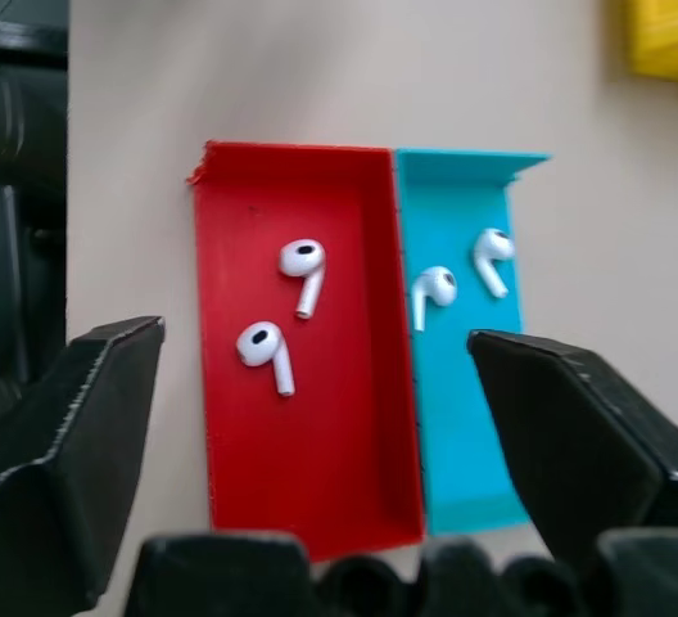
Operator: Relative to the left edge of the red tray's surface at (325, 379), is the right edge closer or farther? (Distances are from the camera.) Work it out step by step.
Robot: Normal (right, down, forward): x=0.33, y=-0.12, z=-0.94
Result: Farther.
